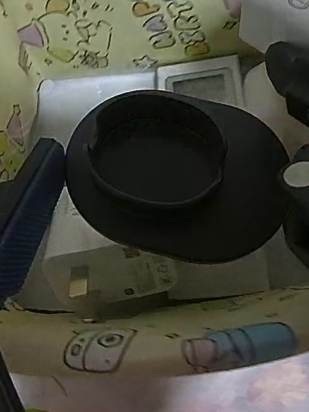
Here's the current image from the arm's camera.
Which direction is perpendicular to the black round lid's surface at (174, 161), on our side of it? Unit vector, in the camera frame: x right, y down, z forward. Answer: x=-0.04, y=-0.25, z=-0.97
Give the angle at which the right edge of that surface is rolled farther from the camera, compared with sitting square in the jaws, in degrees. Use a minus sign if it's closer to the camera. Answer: 0
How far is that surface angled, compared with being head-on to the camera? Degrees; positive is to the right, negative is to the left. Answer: 0
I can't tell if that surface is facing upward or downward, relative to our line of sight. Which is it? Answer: Up.
